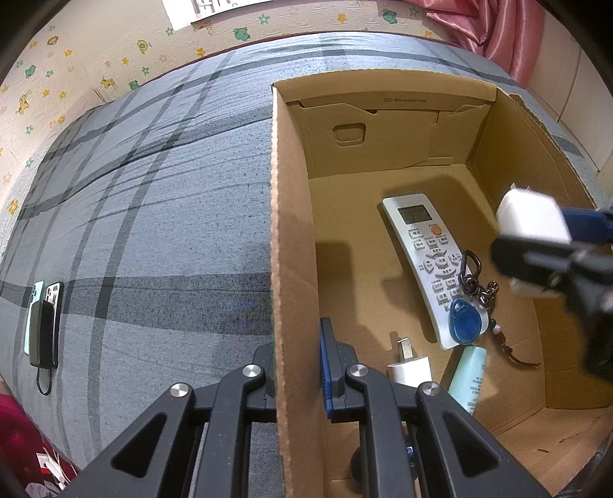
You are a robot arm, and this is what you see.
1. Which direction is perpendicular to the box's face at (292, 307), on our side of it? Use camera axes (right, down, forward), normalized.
[0.92, -0.23, -0.31]
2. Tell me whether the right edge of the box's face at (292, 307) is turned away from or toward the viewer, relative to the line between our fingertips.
away from the viewer
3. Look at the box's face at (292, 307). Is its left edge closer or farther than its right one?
closer
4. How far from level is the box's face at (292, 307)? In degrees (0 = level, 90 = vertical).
74 degrees
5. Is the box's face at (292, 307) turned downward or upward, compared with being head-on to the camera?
upward
